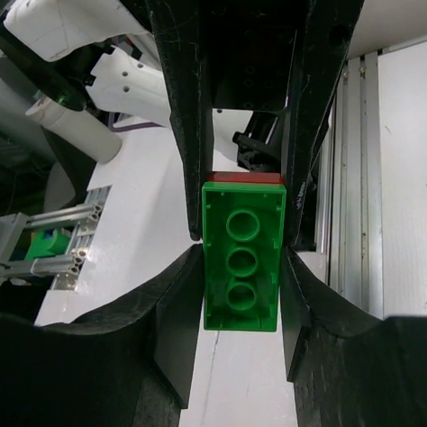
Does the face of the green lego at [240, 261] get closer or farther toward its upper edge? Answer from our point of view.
closer
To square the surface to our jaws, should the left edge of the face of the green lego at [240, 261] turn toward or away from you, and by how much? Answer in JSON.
{"turn": "away", "degrees": 2}
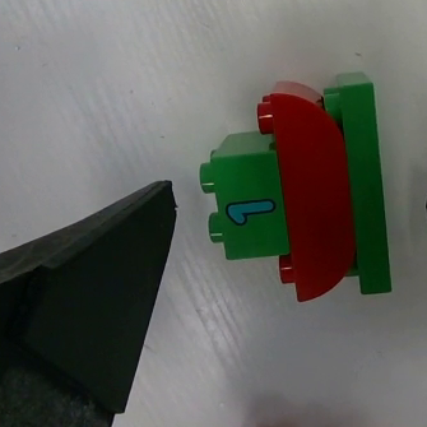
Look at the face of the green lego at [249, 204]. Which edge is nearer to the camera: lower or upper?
upper
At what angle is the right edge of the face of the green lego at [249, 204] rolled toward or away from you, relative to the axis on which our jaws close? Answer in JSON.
{"direction": "toward", "degrees": 1}
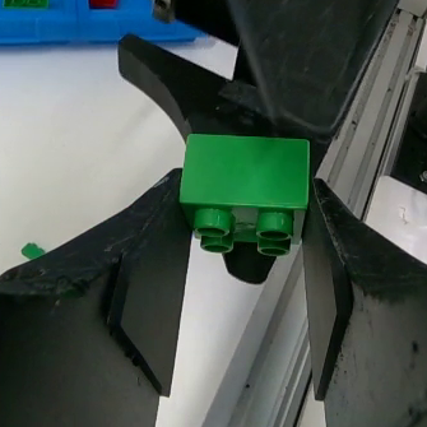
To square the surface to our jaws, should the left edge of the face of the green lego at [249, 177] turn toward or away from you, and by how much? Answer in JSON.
{"turn": "toward", "degrees": 2}
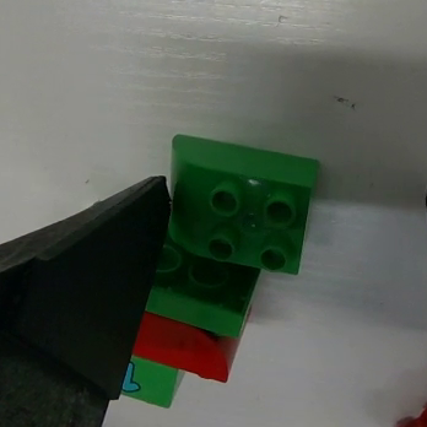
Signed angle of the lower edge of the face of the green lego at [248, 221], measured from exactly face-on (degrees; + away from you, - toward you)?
28
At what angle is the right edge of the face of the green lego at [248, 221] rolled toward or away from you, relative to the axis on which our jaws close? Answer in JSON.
{"direction": "toward", "degrees": 7}
